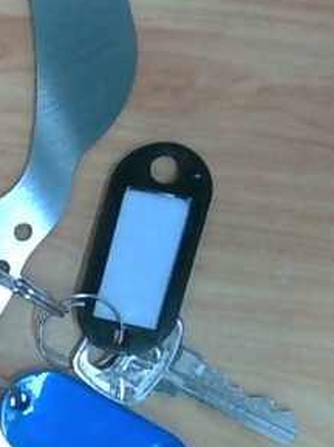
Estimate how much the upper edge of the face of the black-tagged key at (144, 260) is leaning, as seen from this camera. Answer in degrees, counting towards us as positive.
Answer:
-1
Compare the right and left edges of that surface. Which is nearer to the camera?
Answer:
left
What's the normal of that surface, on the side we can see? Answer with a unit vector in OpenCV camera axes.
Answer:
(0.27, -0.07, -0.96)
